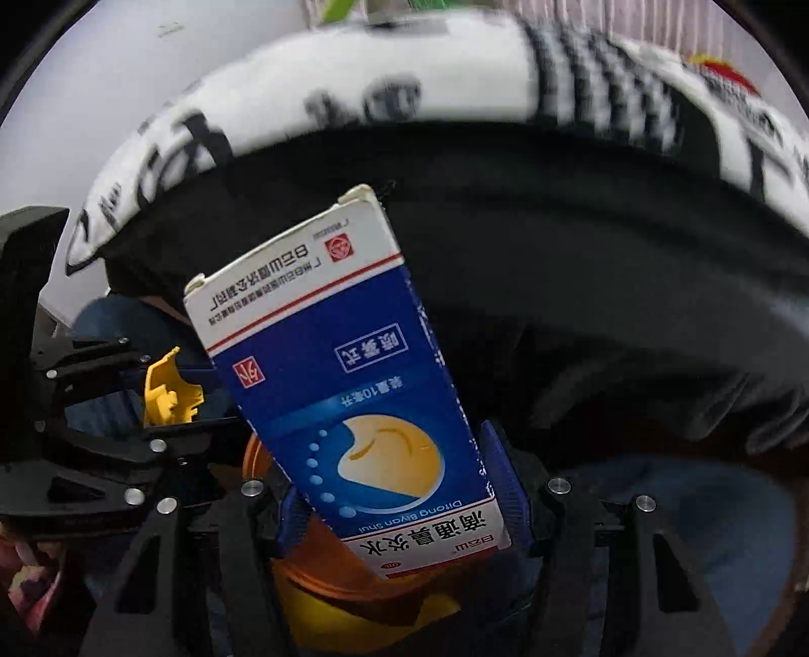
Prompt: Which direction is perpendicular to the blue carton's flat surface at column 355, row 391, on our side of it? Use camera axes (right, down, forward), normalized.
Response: [0.05, 0.23, -0.97]

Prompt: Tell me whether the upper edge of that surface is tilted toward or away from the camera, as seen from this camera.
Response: Toward the camera

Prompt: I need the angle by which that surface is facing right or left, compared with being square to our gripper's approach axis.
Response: Right by 3 degrees

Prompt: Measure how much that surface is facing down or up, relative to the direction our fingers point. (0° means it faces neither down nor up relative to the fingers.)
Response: Down by 3 degrees

